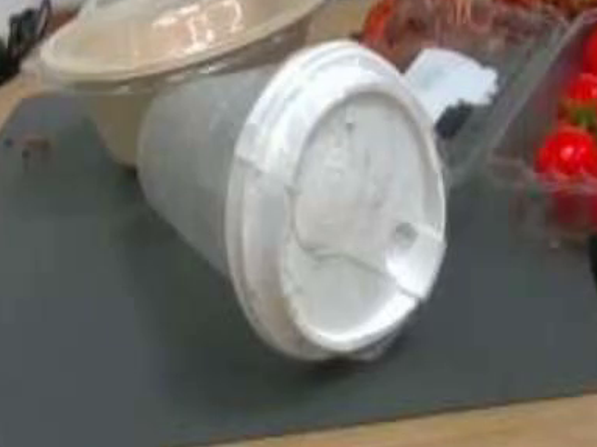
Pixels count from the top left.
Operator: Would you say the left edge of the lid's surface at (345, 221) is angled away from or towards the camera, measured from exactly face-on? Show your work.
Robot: Normal (right, down, forward): x=0.57, y=0.18, z=-0.80
Result: towards
